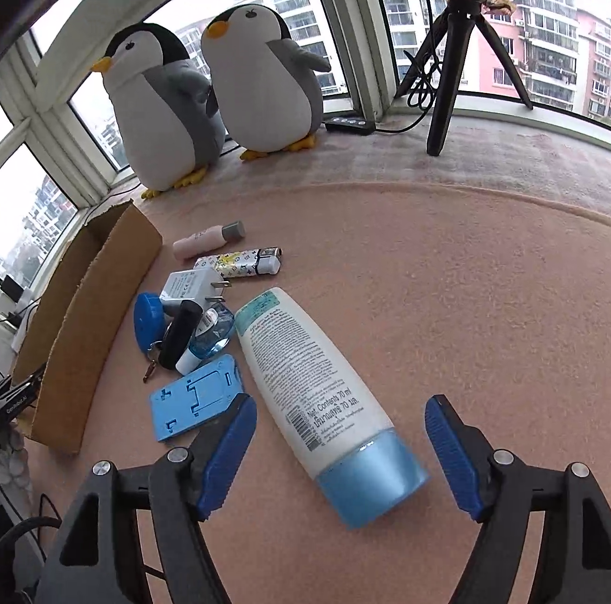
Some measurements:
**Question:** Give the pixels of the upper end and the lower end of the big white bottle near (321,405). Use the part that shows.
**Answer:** (257,296) and (391,508)

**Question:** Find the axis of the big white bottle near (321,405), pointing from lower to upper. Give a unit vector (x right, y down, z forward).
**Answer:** [-0.46, -0.64, 0.62]

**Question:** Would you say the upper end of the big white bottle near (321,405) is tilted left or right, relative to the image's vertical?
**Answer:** left

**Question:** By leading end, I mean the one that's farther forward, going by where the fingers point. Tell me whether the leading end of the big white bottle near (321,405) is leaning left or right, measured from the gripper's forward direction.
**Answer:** left

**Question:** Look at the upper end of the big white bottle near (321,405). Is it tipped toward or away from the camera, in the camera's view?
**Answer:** away

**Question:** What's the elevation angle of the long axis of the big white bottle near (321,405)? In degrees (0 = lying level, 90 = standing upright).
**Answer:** 1°

